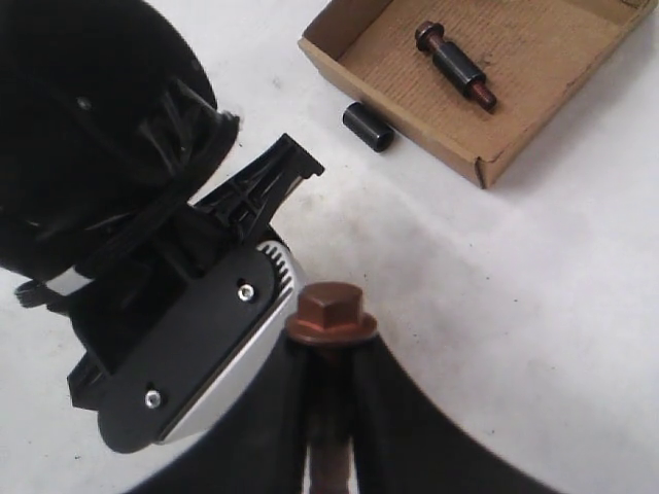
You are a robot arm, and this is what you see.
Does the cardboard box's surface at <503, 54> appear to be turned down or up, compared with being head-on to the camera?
Up.

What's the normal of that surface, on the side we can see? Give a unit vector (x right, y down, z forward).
x=-0.35, y=-0.28, z=-0.89

